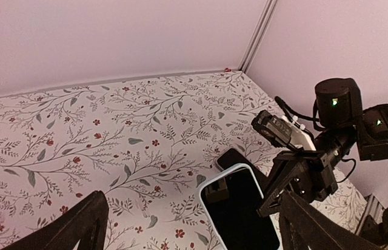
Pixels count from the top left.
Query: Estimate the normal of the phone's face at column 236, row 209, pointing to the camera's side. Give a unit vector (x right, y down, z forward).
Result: [0.19, -0.06, -0.98]
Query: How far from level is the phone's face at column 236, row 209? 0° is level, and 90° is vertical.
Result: 41°
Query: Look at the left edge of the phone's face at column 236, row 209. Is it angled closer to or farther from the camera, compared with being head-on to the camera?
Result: Closer
